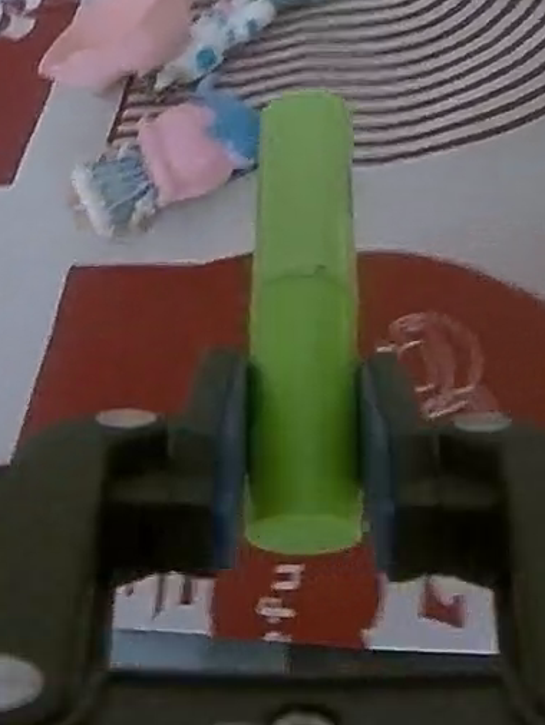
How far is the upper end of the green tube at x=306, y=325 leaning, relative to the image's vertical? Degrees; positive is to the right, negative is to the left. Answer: 0
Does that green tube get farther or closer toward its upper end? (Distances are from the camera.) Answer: Farther.
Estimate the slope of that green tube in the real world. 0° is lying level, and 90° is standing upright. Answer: 5°.
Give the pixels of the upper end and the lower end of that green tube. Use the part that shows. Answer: x=307, y=92 and x=304, y=556
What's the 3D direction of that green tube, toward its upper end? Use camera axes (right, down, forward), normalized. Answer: x=0.03, y=-0.81, z=0.58
